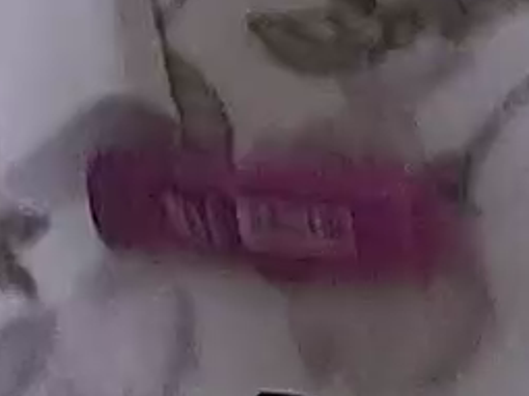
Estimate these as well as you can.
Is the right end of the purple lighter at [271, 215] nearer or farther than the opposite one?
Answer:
Nearer
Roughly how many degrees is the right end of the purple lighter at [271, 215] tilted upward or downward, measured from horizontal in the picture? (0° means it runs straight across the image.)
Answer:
Downward by 6°
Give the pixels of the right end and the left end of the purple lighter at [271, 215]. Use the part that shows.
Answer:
[458, 234] and [85, 192]
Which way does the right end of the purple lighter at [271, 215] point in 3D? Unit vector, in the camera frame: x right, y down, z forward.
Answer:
x=0.84, y=0.08, z=-0.53
